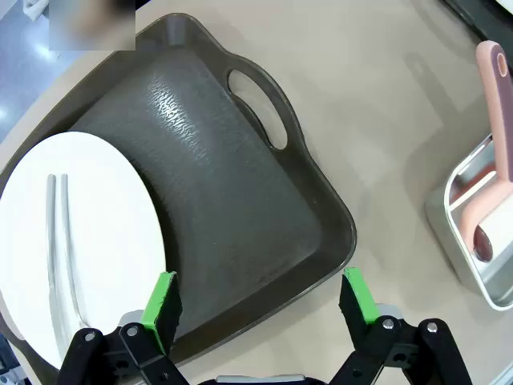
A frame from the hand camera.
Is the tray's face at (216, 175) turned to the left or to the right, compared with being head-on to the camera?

Left

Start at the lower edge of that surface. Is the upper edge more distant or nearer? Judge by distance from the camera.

More distant

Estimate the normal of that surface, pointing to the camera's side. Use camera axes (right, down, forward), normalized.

x=-0.11, y=-0.12, z=-0.99

